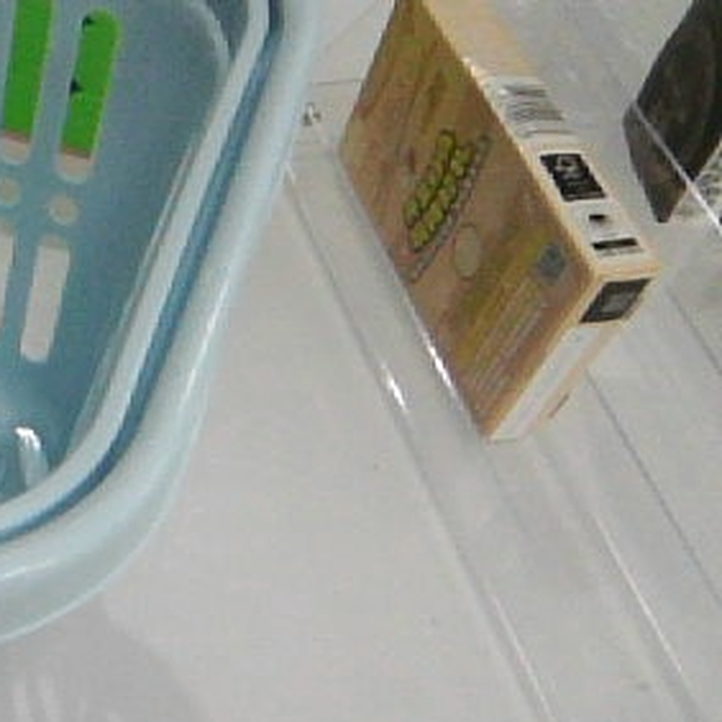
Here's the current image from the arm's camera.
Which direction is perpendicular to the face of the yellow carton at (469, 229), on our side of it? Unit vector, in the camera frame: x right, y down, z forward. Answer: [-0.88, 0.08, -0.48]
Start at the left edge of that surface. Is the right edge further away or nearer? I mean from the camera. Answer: nearer
